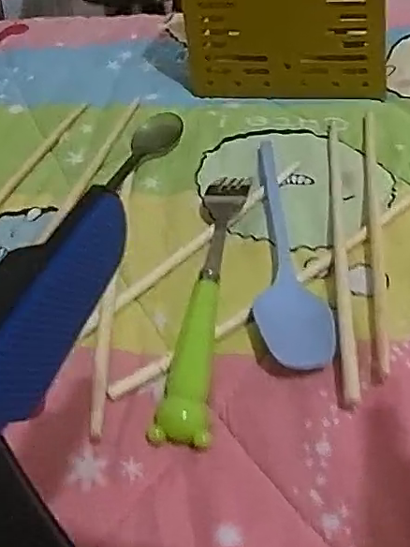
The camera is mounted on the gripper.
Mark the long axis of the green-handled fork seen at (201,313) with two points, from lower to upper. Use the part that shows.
(177,450) and (230,175)
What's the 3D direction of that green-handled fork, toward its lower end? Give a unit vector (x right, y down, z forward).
[-0.16, 0.67, -0.73]
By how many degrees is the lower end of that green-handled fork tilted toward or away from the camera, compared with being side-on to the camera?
46° toward
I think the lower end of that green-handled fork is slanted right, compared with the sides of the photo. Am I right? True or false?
false
